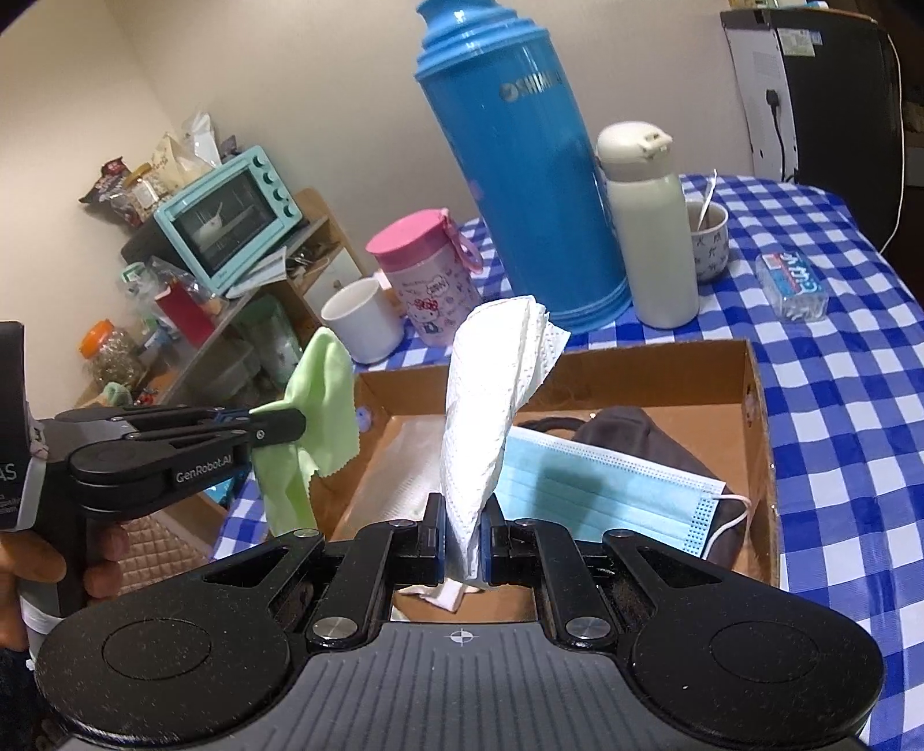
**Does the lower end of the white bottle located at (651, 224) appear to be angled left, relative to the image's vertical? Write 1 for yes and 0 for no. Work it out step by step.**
Ends: lower (670, 329); upper (622, 121)
Result: 0

